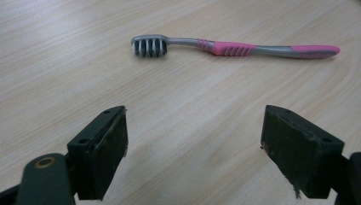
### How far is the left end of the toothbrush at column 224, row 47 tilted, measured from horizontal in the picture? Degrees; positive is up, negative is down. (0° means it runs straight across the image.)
4

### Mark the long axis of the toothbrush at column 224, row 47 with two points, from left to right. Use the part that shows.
column 131, row 41 and column 338, row 55

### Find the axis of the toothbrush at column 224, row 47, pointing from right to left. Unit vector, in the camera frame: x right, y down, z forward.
[-1.00, -0.06, -0.03]

